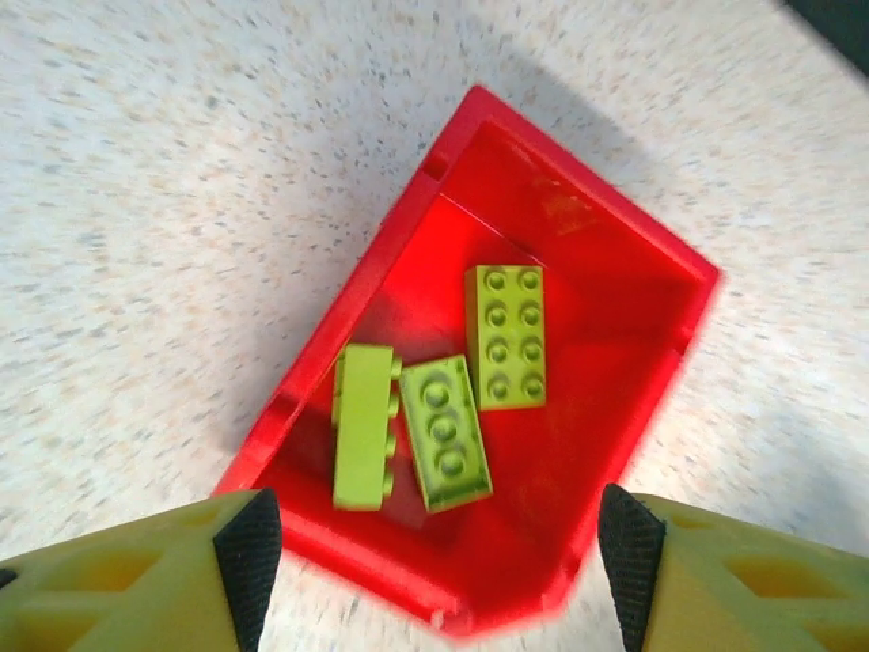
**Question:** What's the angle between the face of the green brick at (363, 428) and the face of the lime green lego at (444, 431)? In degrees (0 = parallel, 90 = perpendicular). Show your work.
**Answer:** Normal (right, down, forward): x=0.22, y=0.01, z=-0.98
Other normal: x=0.19, y=-0.01, z=-0.98
Result: 2 degrees

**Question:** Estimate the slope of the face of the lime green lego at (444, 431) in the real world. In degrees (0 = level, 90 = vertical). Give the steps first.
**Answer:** Normal (right, down, forward): x=0.19, y=-0.01, z=-0.98
Up: x=0.25, y=-0.04, z=-0.97
Result: 4 degrees

